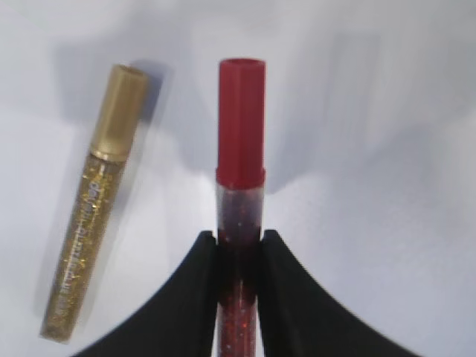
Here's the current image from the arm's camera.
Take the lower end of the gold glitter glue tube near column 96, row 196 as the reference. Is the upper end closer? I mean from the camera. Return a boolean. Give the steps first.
Ends: upper column 133, row 68; lower column 54, row 341
Axis, lower to upper (right, down, forward): (0.37, -0.85, -0.38)
Result: true
